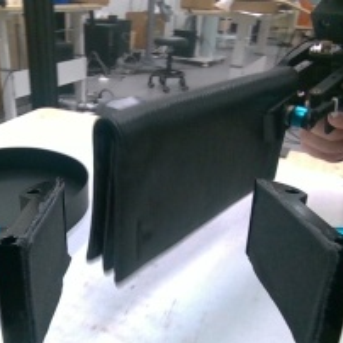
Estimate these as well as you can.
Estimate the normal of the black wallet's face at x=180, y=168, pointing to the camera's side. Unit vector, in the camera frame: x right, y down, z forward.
x=0.77, y=0.28, z=-0.58

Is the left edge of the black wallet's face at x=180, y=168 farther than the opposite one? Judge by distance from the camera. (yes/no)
no

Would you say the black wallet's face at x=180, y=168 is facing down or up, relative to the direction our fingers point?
down

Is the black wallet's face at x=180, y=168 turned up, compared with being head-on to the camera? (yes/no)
no

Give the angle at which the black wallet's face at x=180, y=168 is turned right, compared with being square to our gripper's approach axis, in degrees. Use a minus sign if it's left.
44

